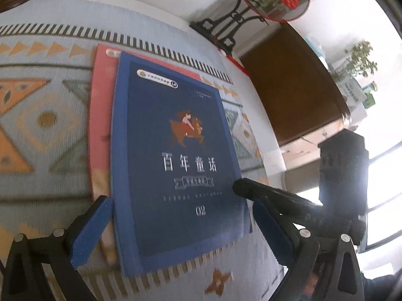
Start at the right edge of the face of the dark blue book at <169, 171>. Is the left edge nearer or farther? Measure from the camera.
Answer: nearer
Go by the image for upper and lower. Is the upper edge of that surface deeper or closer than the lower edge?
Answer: deeper
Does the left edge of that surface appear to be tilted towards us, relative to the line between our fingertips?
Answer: yes
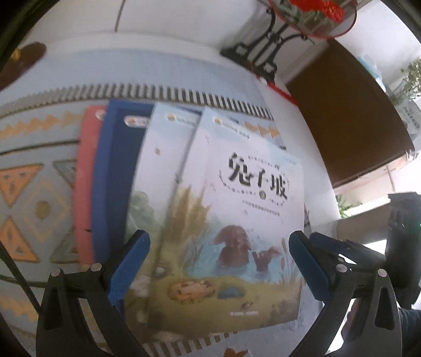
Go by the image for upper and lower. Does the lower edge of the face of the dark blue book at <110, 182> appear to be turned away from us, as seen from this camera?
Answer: no
